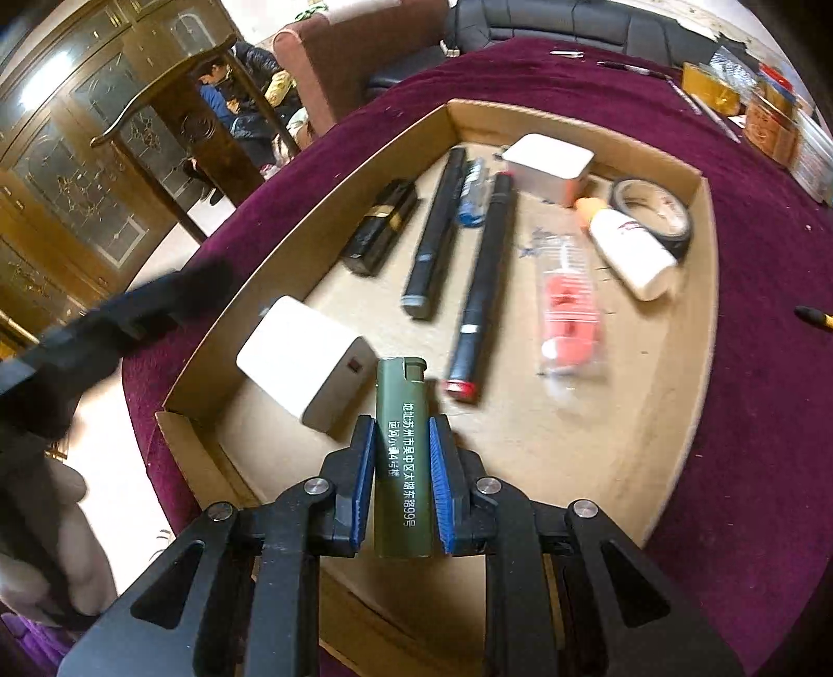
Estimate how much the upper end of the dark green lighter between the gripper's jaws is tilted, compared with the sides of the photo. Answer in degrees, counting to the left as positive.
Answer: -1
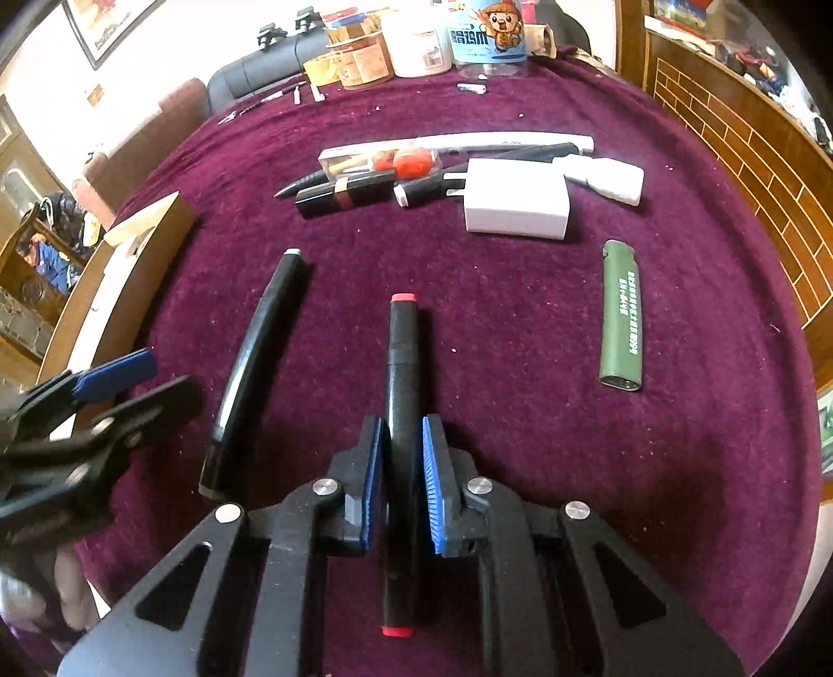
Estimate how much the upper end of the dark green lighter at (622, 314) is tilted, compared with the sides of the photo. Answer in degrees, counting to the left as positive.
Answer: 2
